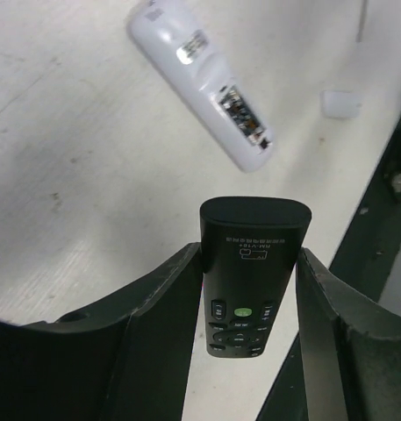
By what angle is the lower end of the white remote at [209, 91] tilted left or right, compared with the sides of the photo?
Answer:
right by 36 deg
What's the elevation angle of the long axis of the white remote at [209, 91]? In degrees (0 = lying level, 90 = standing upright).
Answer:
2 deg
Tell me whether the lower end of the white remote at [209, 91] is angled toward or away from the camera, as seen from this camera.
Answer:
away from the camera
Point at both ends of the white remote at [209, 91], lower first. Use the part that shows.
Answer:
[262, 165] and [147, 4]
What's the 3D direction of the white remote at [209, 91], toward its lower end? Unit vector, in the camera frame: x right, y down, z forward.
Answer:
[0.60, 0.63, 0.48]
